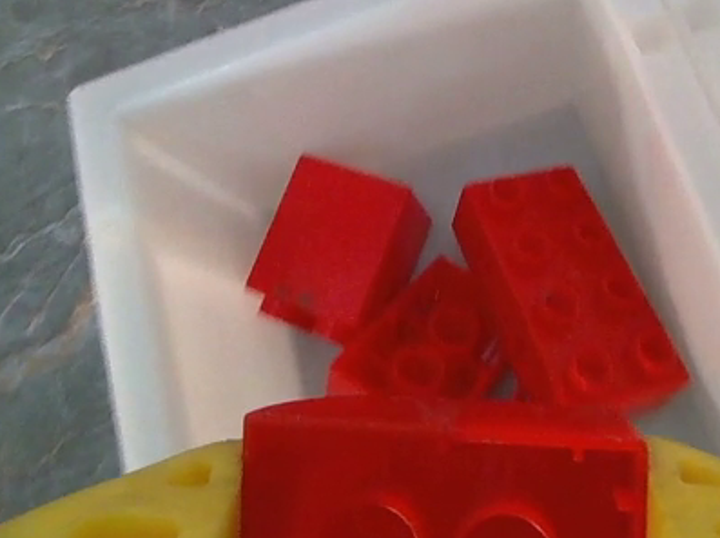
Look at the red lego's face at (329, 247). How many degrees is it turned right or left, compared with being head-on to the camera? 20° left.
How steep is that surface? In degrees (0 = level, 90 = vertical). 2°.
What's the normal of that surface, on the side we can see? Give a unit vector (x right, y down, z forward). x=-0.30, y=-0.16, z=-0.94
